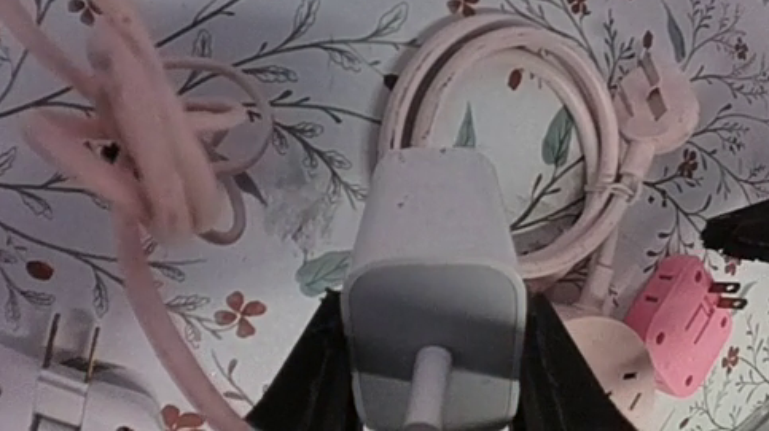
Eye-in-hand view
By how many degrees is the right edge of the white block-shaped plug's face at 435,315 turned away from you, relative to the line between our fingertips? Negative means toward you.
0
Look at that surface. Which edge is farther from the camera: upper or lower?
the lower edge
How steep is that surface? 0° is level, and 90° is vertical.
34 degrees
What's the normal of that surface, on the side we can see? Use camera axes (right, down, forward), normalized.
(-0.09, 0.44, -0.89)
